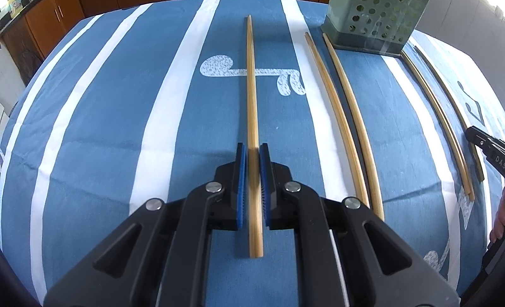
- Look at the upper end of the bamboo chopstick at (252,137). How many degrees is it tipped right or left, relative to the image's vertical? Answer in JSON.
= {"direction": "left", "degrees": 2}
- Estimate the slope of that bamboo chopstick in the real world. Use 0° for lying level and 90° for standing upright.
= 1°.
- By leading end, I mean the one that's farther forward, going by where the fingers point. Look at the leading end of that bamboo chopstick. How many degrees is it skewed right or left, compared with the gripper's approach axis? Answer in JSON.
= {"direction": "left", "degrees": 1}
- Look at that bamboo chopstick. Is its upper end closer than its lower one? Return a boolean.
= False
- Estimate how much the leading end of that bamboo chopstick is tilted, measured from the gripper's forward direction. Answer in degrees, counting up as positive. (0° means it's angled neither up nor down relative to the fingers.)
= 35
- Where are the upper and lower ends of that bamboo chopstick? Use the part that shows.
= (249,14) and (256,258)
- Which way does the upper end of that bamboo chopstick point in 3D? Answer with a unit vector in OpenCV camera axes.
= [-0.02, -0.91, 0.41]
